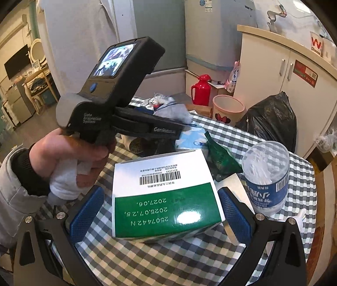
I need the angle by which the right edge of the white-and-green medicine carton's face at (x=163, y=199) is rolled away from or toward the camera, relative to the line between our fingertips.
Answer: 7 degrees toward
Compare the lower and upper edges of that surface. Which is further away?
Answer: upper
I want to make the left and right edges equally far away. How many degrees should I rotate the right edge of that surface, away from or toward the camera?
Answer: turn it 6 degrees away from the camera
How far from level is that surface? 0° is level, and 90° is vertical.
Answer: 2 degrees
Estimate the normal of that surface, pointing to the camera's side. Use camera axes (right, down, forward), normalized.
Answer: [-0.07, -0.66, -0.75]
